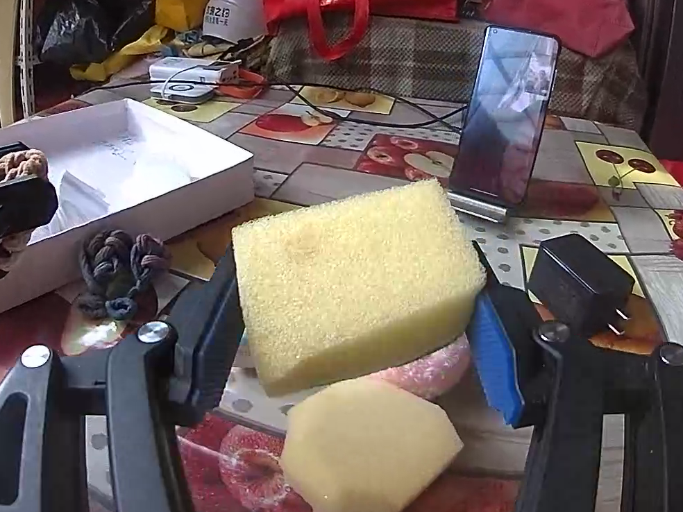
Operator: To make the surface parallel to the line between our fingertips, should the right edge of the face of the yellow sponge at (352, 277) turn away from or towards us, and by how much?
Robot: turn it away from us by 3°
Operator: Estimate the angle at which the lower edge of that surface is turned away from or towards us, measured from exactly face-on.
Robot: towards us by 28°
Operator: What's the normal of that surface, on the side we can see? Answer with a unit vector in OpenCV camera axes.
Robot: x=-0.07, y=-0.51, z=-0.86
